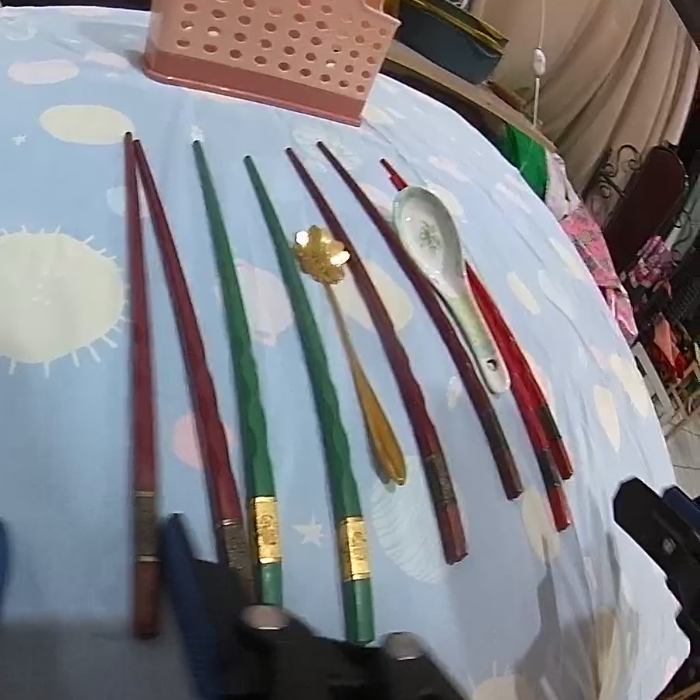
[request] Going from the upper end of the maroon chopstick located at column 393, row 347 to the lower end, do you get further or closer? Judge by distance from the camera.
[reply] closer
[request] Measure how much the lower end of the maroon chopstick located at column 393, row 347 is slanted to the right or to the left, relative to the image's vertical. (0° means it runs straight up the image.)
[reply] right by 22°
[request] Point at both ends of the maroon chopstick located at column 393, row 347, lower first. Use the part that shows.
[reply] column 457, row 562 and column 287, row 149
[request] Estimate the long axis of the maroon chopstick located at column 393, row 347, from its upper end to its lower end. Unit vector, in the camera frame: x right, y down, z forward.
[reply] [0.31, 0.81, -0.50]
